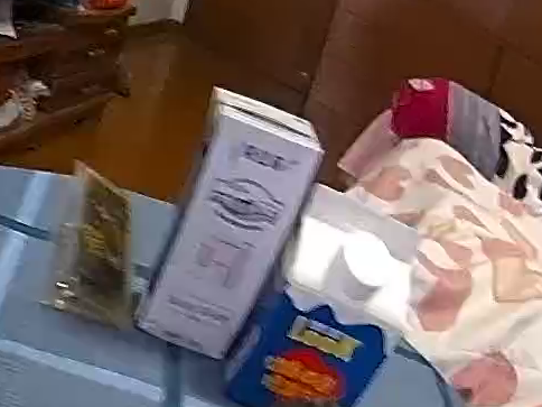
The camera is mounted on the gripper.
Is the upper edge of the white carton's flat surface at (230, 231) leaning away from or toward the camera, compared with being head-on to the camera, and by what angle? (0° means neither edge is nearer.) toward by 28°
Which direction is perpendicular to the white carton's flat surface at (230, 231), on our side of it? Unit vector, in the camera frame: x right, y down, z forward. (0.11, 0.43, -0.89)
